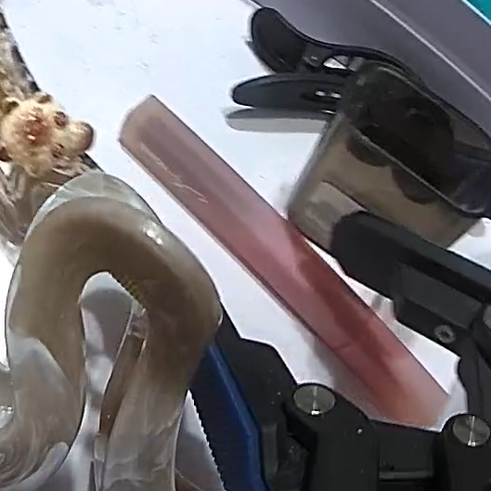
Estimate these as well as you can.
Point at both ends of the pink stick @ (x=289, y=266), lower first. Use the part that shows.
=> (x=439, y=423) and (x=129, y=113)
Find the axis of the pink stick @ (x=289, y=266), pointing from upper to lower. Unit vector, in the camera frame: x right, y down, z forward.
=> x=0.72, y=0.69, z=0.04
